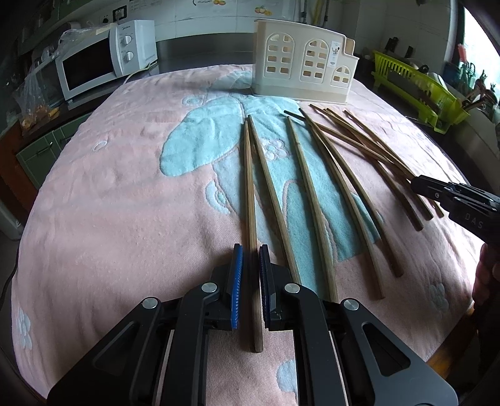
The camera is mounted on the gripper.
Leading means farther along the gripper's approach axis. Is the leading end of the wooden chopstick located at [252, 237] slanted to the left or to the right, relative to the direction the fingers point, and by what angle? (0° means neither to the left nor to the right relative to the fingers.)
3° left
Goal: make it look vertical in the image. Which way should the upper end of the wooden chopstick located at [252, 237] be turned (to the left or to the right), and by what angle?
turn it 3° right
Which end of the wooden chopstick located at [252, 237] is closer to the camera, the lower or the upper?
lower
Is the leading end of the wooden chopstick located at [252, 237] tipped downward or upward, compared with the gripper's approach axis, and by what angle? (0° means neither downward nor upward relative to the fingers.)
37° up
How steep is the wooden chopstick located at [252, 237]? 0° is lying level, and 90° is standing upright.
0°
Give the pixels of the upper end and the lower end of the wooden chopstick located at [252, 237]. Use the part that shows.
[246, 119] and [258, 352]
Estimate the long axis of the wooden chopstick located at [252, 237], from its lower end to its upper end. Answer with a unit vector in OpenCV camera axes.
(-0.04, -0.79, 0.61)
